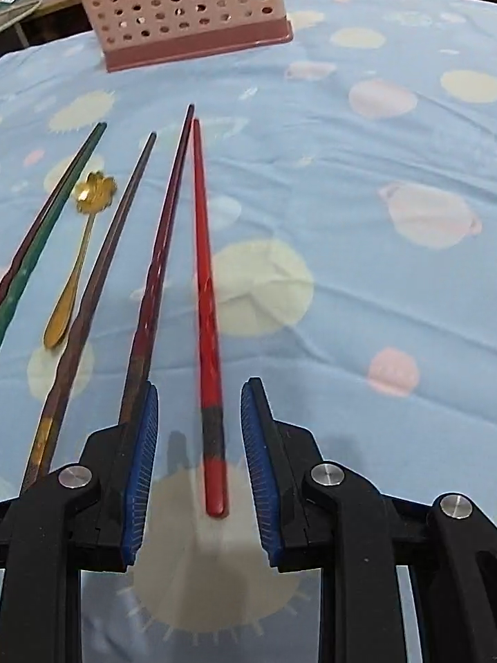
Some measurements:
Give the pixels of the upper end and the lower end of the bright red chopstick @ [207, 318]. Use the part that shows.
[195, 118] and [217, 518]

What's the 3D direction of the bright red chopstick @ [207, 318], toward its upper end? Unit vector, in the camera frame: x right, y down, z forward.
[-0.10, -0.85, 0.52]

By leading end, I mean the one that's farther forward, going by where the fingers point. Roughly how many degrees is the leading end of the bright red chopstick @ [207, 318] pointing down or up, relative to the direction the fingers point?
37 degrees up

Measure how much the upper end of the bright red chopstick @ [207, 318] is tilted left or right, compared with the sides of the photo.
3 degrees left

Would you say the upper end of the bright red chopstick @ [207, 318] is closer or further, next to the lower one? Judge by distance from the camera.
further

